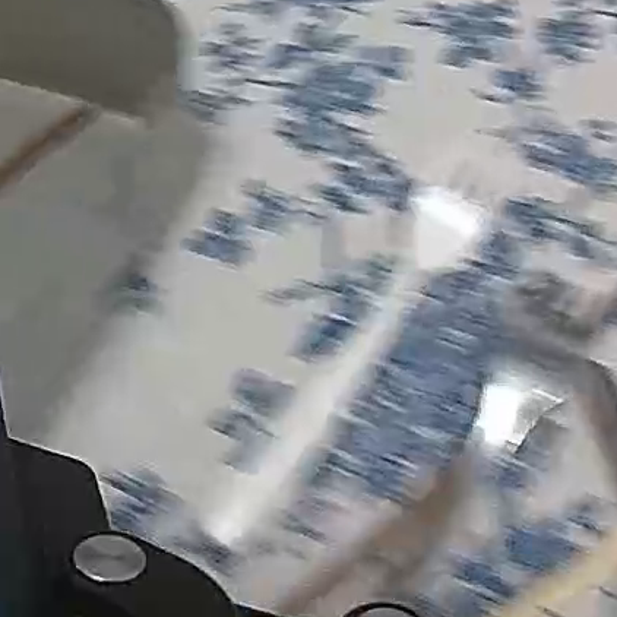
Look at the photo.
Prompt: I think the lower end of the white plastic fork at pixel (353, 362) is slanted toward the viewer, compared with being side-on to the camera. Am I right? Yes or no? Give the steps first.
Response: Ends: lower (214, 540); upper (477, 174)
Axis, upper to lower (right, down, forward): x=-0.52, y=0.64, z=-0.56
Result: yes

